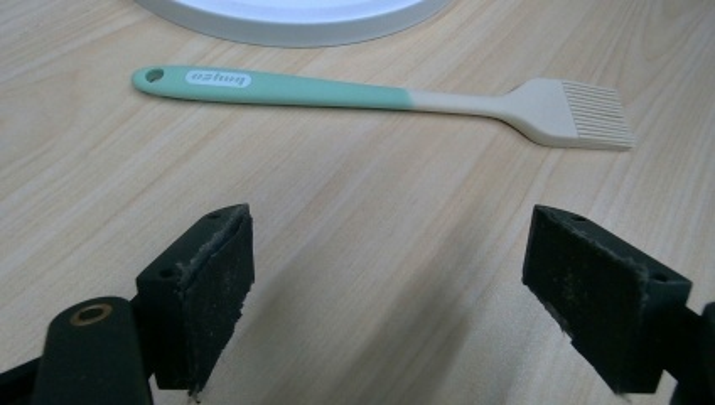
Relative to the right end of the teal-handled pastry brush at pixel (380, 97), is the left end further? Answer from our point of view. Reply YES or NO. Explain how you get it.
Ends: left (131, 76); right (640, 120)
Axis, right to left (right, down, forward): (-1.00, -0.06, -0.08)
Result: NO
